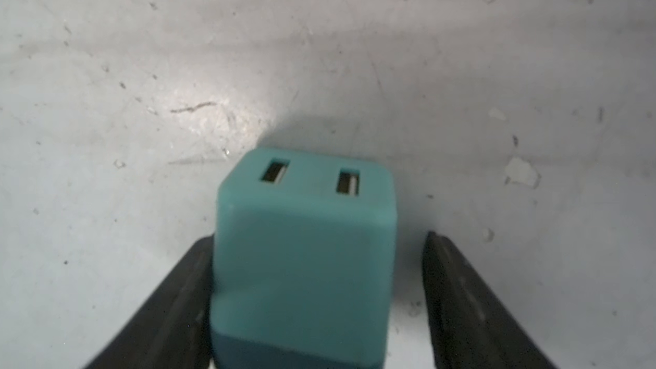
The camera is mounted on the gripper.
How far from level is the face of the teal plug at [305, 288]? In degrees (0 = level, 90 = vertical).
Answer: 7°
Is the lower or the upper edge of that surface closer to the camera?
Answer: upper
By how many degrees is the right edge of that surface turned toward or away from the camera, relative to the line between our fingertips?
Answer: 7° toward
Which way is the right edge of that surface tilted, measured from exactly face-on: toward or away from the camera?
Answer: toward
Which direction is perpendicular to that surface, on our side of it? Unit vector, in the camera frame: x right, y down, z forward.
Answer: x=-0.11, y=0.38, z=-0.92
